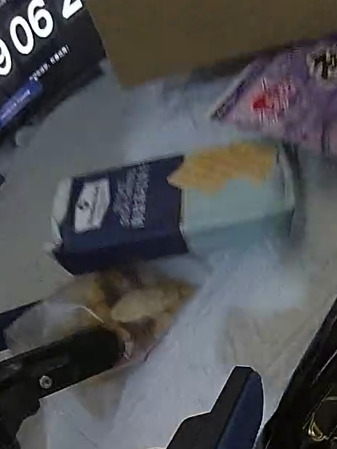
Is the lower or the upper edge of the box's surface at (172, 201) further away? The upper edge
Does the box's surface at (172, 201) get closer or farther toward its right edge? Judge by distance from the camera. Closer
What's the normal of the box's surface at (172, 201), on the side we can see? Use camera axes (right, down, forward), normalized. (-0.28, -0.55, -0.79)
